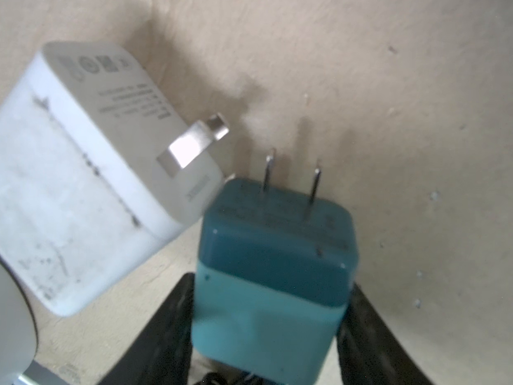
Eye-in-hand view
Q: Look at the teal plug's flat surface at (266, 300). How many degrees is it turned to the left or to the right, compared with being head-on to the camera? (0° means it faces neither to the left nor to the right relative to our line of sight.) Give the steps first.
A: Normal (right, down, forward): x=-0.17, y=0.42, z=-0.89
Result: left by 10 degrees
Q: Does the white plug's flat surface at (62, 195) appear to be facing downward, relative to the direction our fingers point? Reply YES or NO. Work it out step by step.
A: Normal (right, down, forward): x=-0.23, y=0.43, z=-0.87
Fingers: x=0.02, y=-0.61, z=0.79
Result: NO
